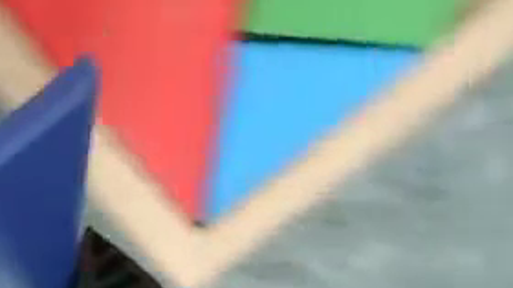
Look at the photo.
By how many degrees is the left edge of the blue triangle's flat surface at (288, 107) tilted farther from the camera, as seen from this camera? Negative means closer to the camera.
-21

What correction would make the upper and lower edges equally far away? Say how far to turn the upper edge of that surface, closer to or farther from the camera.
turn it 15 deg farther from the camera

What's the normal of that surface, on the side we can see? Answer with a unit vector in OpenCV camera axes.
[0.32, 0.28, -0.90]

